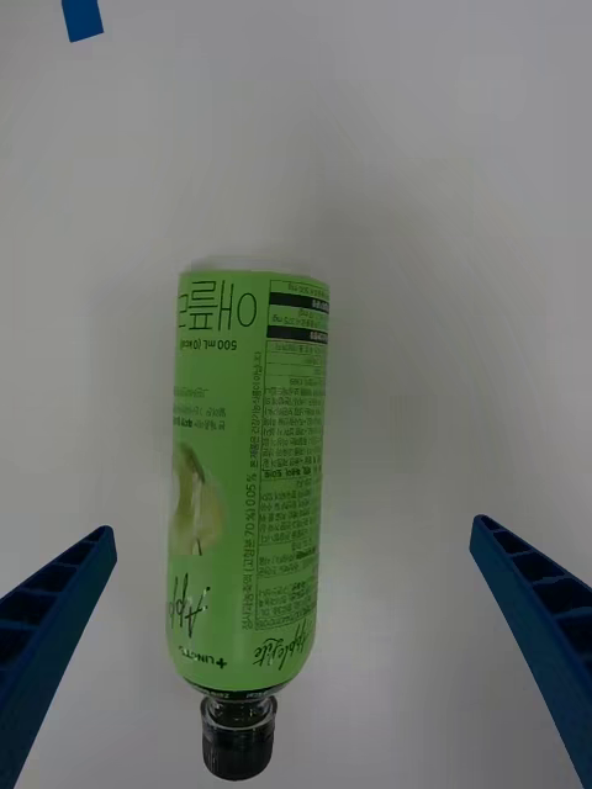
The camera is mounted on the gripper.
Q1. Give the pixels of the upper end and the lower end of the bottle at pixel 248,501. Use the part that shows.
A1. 260,270 and 235,780

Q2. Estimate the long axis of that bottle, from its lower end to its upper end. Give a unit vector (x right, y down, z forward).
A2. (0.05, -1.00, 0.00)

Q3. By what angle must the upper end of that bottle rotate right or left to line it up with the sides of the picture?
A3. turn it left by 3°

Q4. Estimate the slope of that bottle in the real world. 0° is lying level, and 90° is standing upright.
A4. 1°

